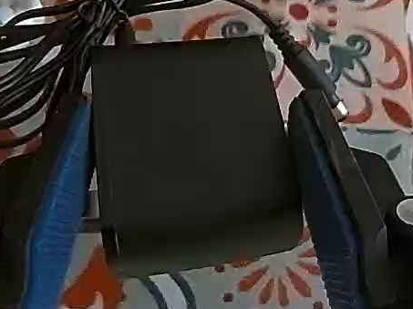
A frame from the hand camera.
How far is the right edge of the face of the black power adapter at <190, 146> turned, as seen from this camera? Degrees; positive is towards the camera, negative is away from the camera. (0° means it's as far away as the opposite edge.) -2
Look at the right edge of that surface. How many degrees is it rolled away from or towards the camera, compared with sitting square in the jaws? away from the camera by 1 degree
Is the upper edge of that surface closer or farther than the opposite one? farther
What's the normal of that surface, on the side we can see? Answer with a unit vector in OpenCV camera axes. x=0.05, y=-0.44, z=-0.89
